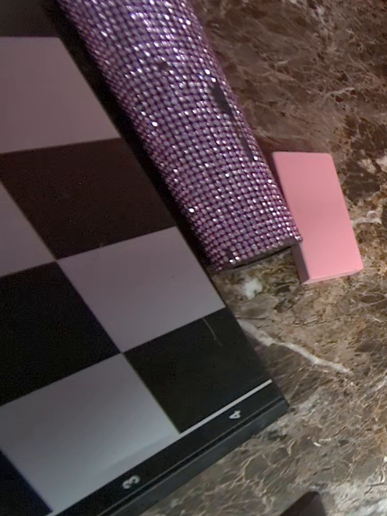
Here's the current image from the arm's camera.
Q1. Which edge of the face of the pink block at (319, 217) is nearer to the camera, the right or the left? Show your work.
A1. Normal (right, down, forward): (0.07, -0.23, -0.97)
Result: the left edge

